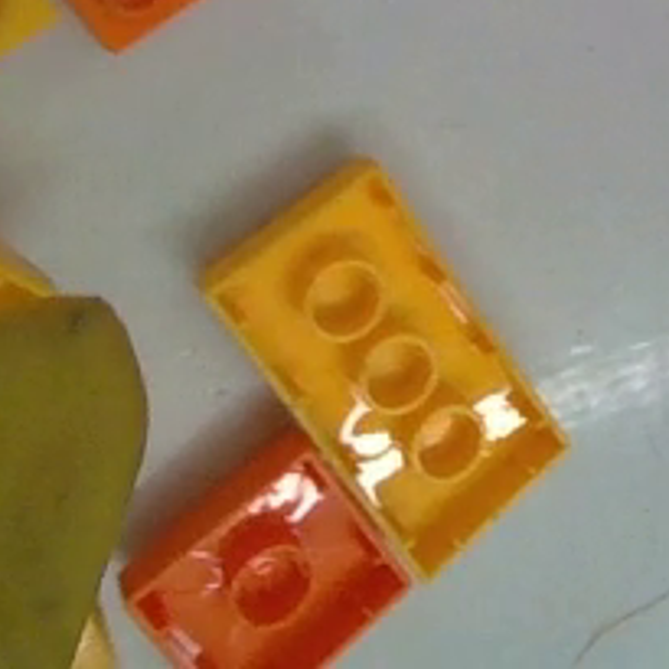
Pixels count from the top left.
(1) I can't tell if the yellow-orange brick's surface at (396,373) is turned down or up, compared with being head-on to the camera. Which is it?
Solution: Down
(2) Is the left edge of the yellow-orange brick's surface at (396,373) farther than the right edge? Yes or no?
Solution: No
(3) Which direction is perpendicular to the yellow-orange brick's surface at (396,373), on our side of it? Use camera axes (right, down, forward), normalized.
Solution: (0.31, 0.22, -0.92)
